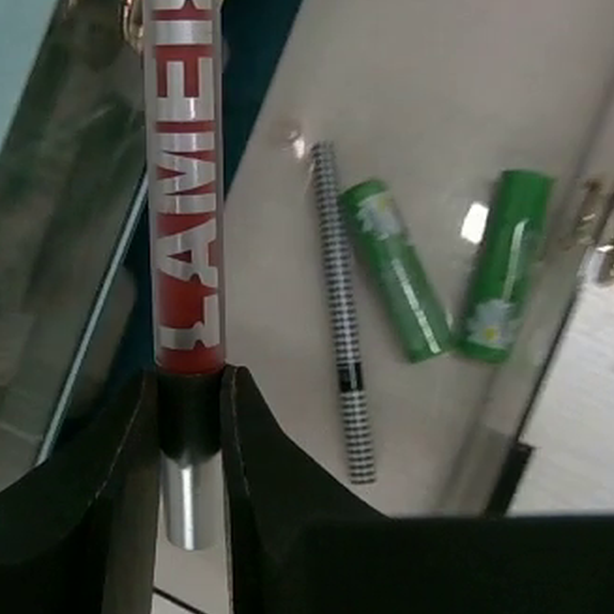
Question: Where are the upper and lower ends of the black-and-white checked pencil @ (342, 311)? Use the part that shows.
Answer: (321, 142) and (363, 483)

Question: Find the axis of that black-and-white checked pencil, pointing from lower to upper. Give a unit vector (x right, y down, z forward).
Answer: (-0.12, -0.99, 0.06)

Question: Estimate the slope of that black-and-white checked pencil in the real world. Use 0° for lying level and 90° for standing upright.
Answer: 0 degrees

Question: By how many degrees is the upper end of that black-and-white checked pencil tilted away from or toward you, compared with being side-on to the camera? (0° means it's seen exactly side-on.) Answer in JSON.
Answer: {"direction": "away", "degrees": 3}

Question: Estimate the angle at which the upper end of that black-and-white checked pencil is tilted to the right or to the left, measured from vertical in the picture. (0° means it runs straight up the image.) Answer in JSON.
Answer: {"direction": "left", "degrees": 7}

